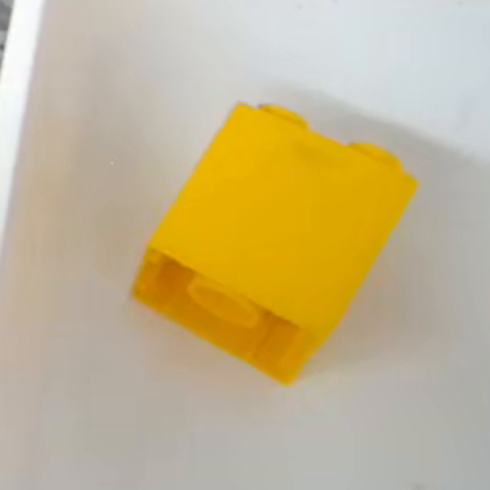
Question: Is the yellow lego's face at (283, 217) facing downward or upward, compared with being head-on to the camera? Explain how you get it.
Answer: Normal (right, down, forward): [0.19, -0.37, -0.91]
Result: Upward

